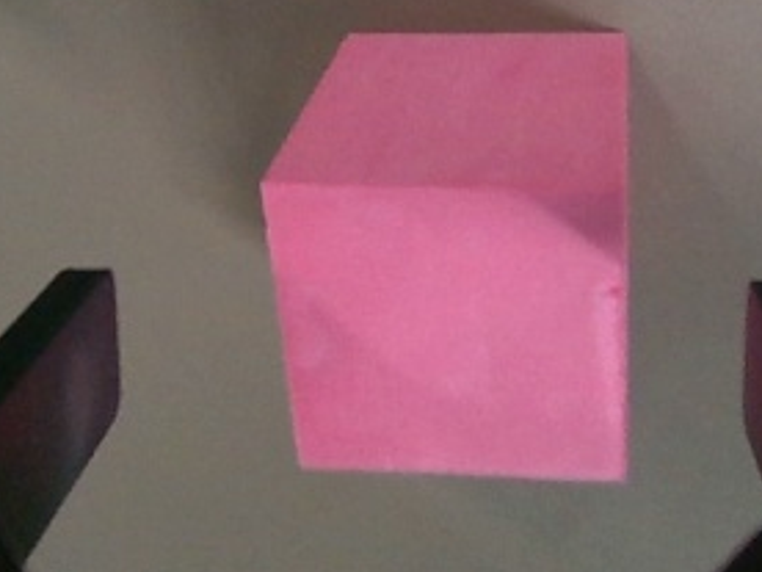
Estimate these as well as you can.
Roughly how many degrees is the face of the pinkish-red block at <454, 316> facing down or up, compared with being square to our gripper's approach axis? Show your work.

Normal (right, down, forward): x=-0.19, y=0.60, z=-0.77
Fingers: x=0.11, y=-0.40, z=0.91
Result: 14° down

